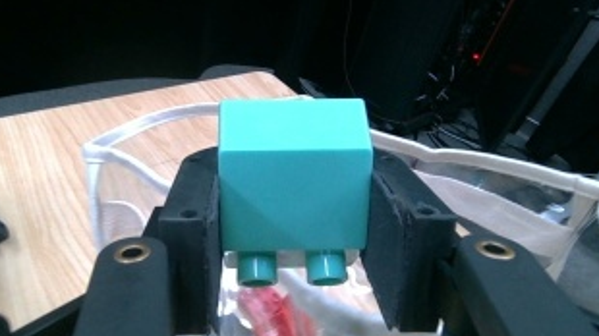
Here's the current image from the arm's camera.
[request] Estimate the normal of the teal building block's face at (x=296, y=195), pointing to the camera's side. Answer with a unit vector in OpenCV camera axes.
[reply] x=0.11, y=0.22, z=-0.97
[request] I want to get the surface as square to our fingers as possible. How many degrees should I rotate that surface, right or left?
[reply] 0°
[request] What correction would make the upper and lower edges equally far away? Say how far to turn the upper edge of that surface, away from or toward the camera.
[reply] turn it away from the camera by 16°
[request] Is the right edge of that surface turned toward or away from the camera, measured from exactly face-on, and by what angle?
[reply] away from the camera by 6°
